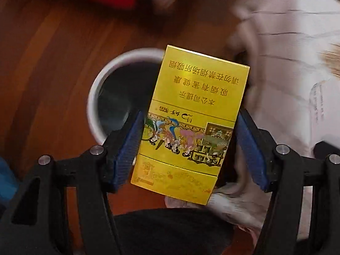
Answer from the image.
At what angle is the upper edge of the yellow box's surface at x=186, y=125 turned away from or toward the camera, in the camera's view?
Toward by 6 deg.

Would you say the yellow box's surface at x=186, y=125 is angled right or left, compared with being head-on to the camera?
Left.

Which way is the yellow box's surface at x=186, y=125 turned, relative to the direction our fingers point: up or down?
Up.

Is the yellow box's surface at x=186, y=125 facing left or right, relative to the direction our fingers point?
Left.

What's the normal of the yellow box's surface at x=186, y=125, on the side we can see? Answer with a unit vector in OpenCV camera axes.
[-0.23, 0.12, -0.97]

